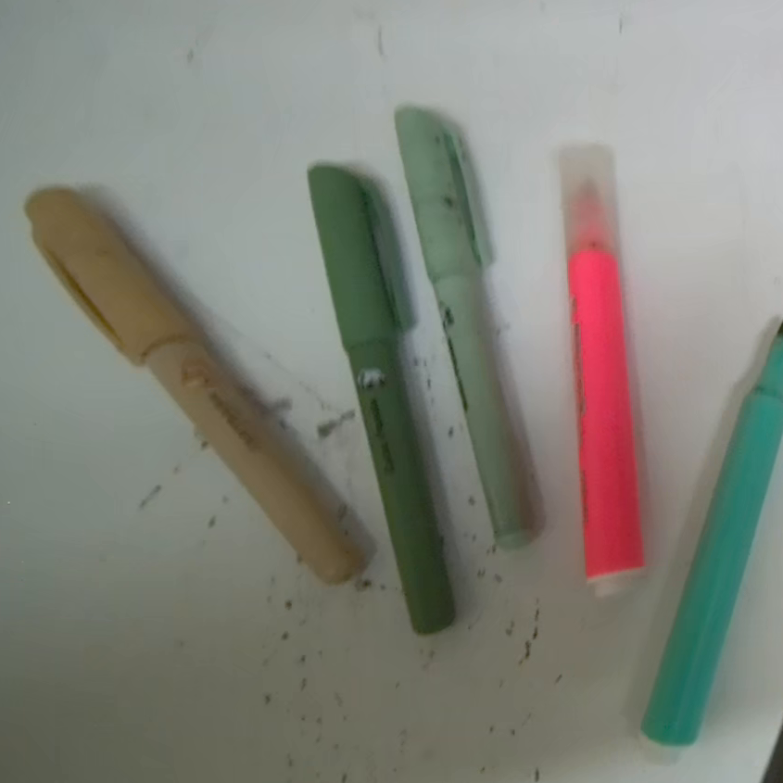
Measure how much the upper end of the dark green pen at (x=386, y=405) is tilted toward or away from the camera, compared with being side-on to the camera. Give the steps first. Ends: upper (x=332, y=164); lower (x=437, y=631)
Axis, lower to upper (right, down, forward): x=-0.18, y=-0.93, z=0.33
Result: away by 20 degrees
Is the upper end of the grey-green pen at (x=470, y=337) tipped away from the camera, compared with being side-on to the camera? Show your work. Ends: upper (x=420, y=106); lower (x=515, y=548)
Axis, lower to upper (right, down, forward): x=-0.16, y=-0.94, z=0.31
Result: yes
